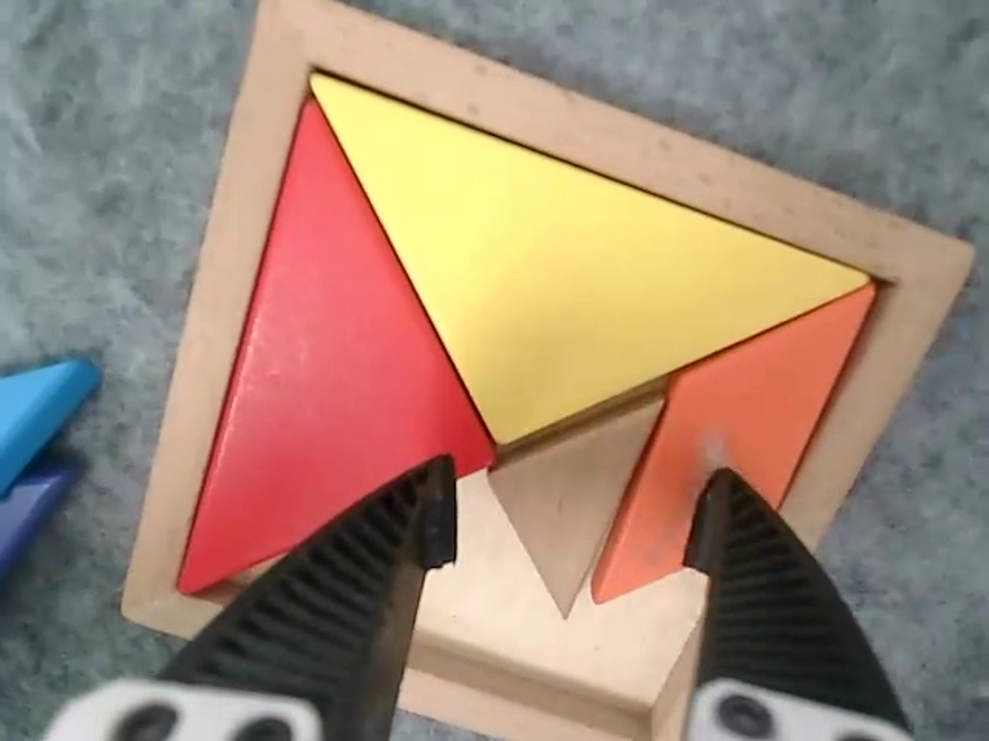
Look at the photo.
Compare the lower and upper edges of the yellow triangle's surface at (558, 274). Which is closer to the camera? Upper
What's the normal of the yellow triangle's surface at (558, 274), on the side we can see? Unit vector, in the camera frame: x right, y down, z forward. x=-0.06, y=0.29, z=-0.95
